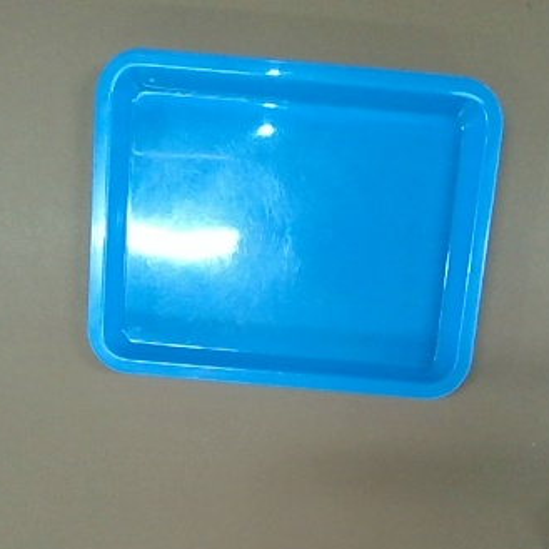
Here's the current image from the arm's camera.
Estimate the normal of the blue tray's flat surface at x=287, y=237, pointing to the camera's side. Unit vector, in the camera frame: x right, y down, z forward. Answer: [-0.01, -0.02, -1.00]
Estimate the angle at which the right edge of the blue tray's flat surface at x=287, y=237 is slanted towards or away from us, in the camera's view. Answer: 0°
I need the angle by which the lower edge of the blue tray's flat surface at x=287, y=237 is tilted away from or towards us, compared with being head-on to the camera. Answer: 4° towards us
